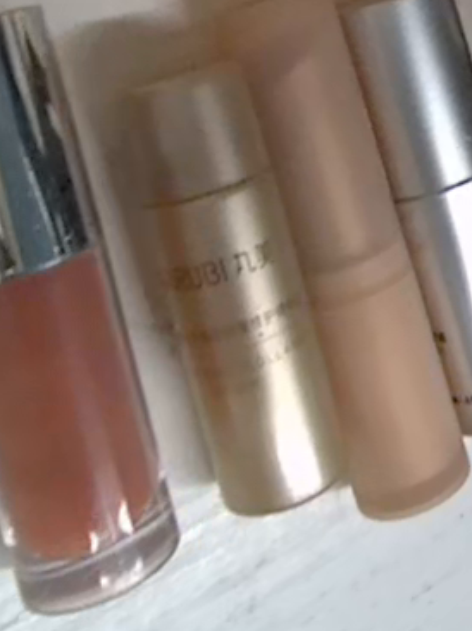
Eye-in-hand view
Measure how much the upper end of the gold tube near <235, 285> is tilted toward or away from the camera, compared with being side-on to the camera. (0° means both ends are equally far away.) toward the camera by 10 deg
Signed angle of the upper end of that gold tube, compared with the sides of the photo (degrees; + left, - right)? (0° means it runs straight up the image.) 12
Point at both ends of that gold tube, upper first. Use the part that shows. <191, 70> and <282, 511>
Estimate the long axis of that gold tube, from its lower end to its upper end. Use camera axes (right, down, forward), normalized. [-0.23, -0.95, -0.19]
